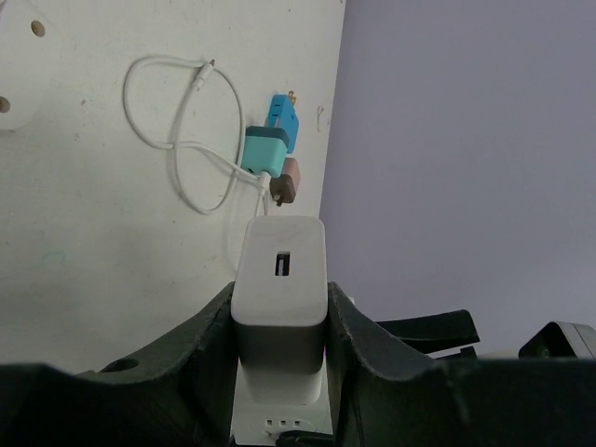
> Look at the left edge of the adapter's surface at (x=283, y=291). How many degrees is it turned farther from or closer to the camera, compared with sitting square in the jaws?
Farther from the camera by 2 deg.
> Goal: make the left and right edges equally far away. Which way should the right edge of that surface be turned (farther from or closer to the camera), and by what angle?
Turn it farther from the camera by 4 deg.
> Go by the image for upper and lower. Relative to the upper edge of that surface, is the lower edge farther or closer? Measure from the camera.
Closer.
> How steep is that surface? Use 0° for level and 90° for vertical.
85 deg.
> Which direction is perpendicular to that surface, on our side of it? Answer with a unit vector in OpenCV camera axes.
(-0.03, -0.72, -0.69)
